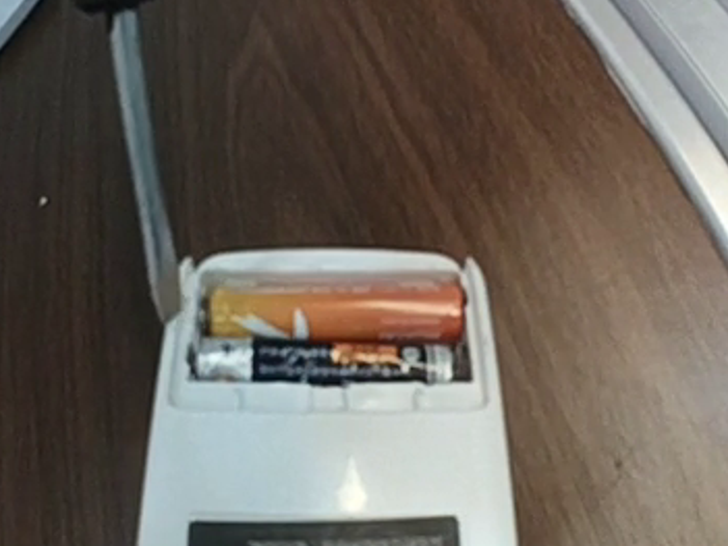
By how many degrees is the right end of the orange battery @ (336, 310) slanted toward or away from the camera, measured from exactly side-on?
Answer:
toward by 3 degrees
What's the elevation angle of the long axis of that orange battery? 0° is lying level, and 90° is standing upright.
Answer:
10 degrees
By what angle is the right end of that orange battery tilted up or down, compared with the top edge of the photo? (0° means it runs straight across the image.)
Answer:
0 degrees
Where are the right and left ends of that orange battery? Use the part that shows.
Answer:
(463, 310) and (208, 310)
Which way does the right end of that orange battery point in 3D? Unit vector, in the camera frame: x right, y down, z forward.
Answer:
(1.00, 0.00, -0.01)
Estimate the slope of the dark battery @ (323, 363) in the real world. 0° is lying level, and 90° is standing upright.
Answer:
13 degrees
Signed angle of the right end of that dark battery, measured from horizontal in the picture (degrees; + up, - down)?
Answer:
-1
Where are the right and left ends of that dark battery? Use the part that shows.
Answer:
(453, 364) and (193, 361)
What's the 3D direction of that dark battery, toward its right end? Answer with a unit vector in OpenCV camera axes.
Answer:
(1.00, 0.01, 0.03)
